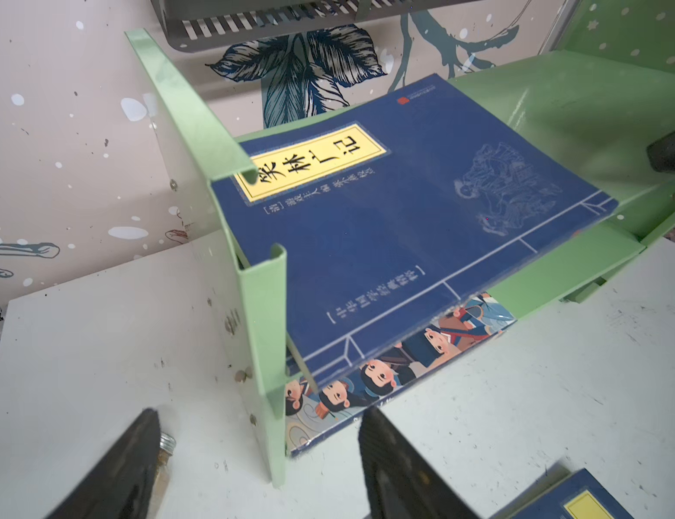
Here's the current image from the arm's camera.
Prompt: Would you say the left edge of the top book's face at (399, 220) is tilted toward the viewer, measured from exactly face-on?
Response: Yes

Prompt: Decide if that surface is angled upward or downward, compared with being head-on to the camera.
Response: Up

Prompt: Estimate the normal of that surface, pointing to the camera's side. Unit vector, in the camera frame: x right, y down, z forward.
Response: x=0.19, y=-0.54, z=-0.82

